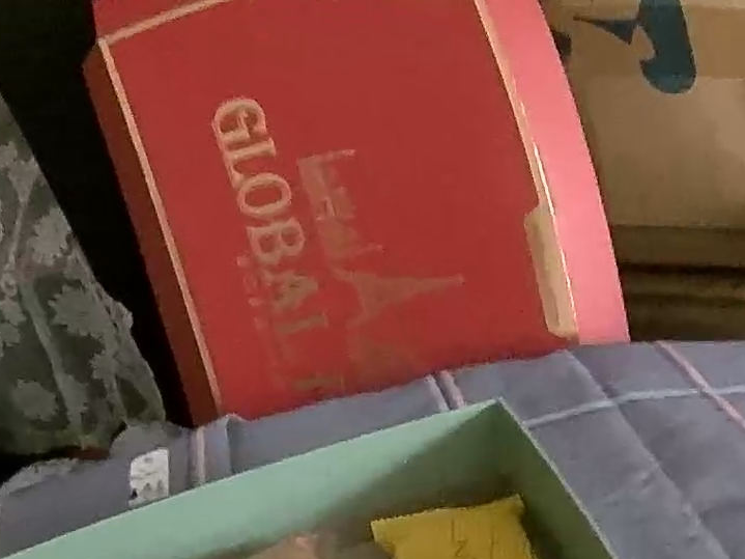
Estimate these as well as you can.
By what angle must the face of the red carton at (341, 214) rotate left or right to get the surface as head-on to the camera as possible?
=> turn it 9° right
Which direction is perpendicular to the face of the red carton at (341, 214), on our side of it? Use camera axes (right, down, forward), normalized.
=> [-0.12, 0.05, -0.99]
